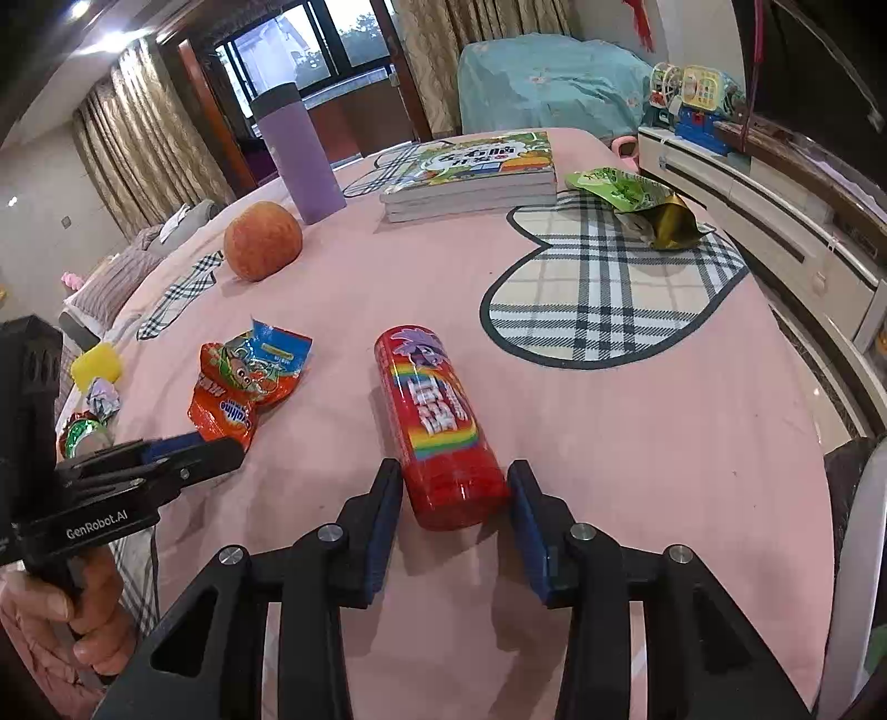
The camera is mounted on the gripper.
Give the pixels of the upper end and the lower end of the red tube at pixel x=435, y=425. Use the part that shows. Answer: x=402, y=324 and x=470, y=525
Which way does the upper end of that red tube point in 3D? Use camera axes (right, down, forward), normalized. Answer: (-0.28, -0.67, 0.69)
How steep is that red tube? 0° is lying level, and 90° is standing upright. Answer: 0°
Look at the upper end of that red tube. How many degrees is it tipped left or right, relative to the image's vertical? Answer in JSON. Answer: {"direction": "left", "degrees": 19}
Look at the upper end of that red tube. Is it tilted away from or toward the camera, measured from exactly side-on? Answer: Away
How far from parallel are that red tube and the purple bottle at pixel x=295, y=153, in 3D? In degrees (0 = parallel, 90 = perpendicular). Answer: 87°
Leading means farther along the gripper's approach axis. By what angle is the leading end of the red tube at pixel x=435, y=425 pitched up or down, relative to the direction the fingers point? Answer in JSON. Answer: {"direction": "up", "degrees": 33}
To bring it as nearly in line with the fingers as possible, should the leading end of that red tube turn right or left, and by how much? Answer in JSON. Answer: {"turn": "right", "degrees": 20}
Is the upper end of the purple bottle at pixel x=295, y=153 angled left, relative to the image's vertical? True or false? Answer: True
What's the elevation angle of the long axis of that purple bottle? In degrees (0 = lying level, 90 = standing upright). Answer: 87°
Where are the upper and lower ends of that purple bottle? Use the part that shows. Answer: x=264, y=91 and x=328, y=215
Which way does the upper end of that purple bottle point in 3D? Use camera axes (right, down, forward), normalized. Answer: (-0.31, -0.66, -0.69)
